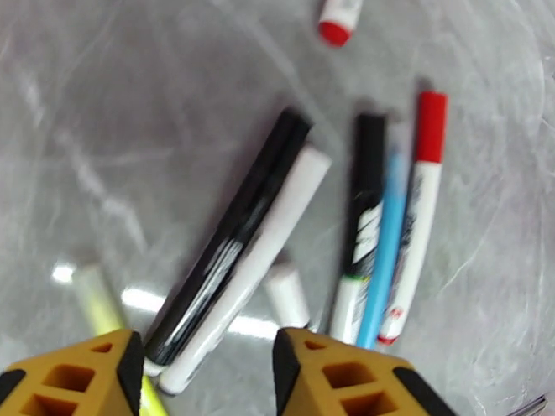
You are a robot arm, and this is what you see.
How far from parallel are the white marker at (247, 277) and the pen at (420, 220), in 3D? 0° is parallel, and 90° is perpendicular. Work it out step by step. Ends: lower (165, 392); upper (322, 152)
Axis, upper to lower (right, down, forward): [-0.51, 0.86, 0.03]
Other ends: upper (433, 91); lower (387, 344)
Other axis, lower to upper: [0.13, -0.98, -0.15]
Result: 24 degrees
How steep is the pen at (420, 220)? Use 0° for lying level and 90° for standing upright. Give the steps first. Ends: upper (433, 91); lower (387, 344)
Axis, lower to upper (right, down, forward): [0.13, -0.98, -0.15]
Up: [0.28, 0.22, -0.94]
Result: 2 degrees
